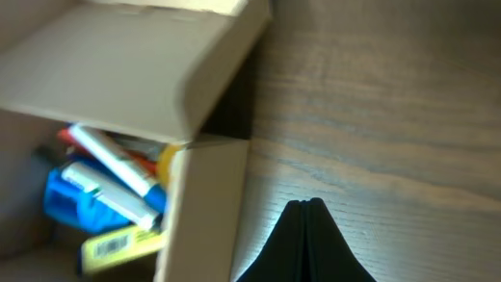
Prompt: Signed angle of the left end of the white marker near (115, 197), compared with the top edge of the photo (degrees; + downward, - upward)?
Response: -33

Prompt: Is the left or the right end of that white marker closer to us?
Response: the right end

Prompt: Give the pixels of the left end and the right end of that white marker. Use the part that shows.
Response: (67, 165) and (160, 226)

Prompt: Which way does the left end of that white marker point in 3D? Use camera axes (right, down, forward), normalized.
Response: (-0.83, -0.42, 0.38)

